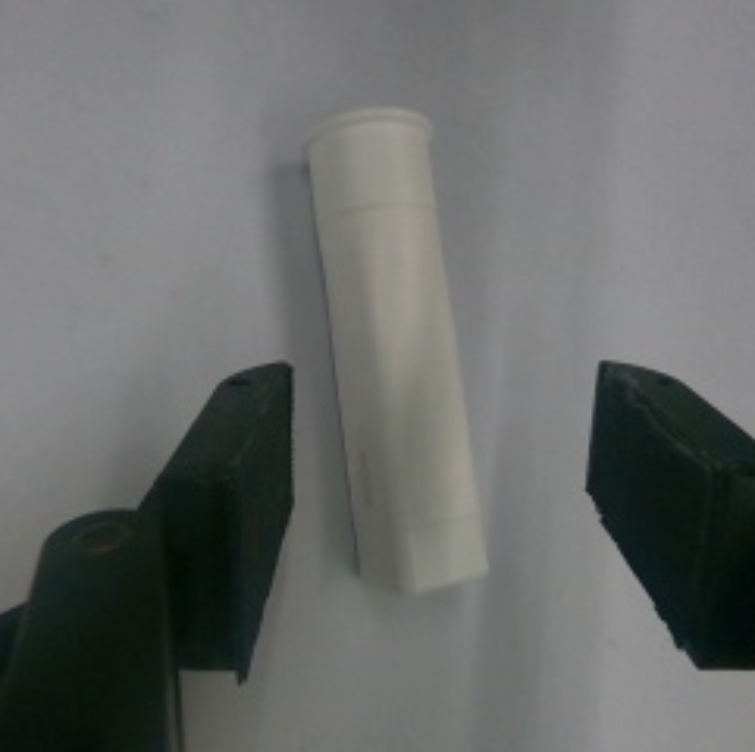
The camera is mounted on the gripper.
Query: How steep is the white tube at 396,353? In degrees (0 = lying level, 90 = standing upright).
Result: 4 deg
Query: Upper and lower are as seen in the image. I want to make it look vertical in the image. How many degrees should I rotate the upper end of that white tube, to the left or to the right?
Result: turn it right by 7 deg
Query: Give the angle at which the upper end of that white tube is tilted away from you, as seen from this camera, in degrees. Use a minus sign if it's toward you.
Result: 5
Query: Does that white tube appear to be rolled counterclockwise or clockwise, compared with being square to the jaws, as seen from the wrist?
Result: CCW
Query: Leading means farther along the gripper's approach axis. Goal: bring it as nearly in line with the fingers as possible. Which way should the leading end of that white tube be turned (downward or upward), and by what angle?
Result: turn it down by 70 deg
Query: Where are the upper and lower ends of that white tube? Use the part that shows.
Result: 364,109 and 427,591
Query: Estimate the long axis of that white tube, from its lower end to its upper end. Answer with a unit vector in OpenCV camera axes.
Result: [-0.13, -0.99, 0.04]
